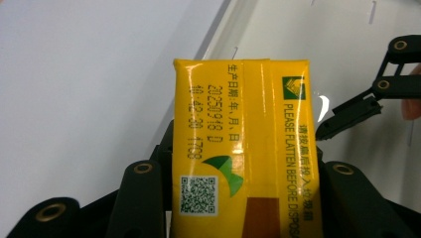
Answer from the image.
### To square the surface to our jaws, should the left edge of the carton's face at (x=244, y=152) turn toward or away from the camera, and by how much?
0°

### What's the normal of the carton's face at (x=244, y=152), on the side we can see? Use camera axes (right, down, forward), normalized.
x=-0.01, y=-0.13, z=-0.99

